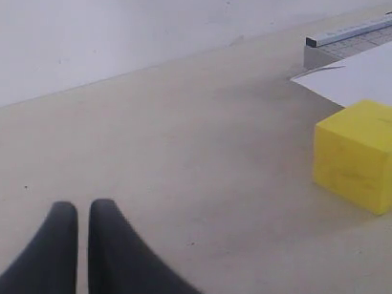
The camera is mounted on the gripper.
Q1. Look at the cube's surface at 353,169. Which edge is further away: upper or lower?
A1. Lower

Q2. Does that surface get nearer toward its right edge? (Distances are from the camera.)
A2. Yep

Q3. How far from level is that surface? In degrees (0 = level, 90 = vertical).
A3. 90 degrees

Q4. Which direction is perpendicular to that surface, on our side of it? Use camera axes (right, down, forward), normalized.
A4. [-0.76, 0.39, -0.52]

